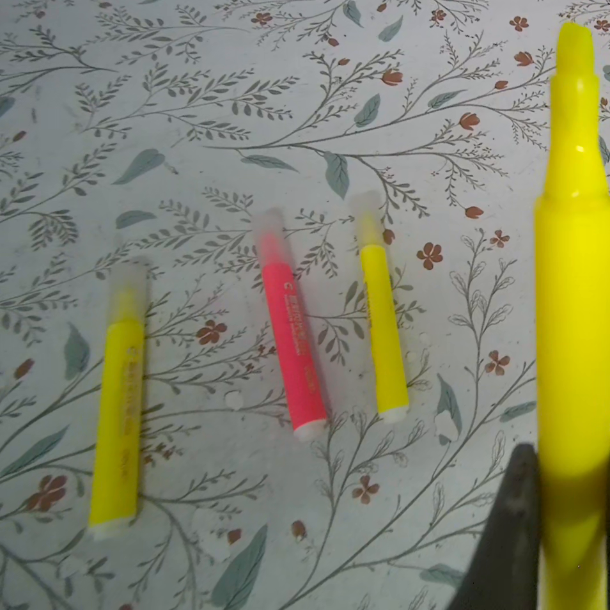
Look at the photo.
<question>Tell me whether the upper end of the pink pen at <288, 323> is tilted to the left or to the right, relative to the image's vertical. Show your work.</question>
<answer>Ends: upper <264, 210>; lower <313, 438>
Result: left</answer>
